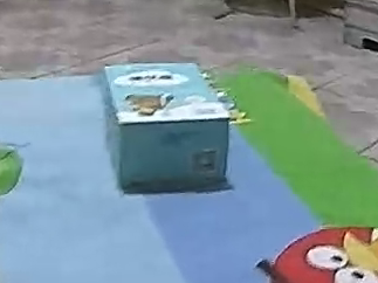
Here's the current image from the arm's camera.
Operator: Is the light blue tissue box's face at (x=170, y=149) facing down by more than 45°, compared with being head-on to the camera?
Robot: No
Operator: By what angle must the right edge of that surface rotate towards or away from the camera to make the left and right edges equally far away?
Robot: Turn it 10° towards the camera
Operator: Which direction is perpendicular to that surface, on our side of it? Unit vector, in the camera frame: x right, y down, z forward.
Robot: [0.19, 0.36, -0.91]
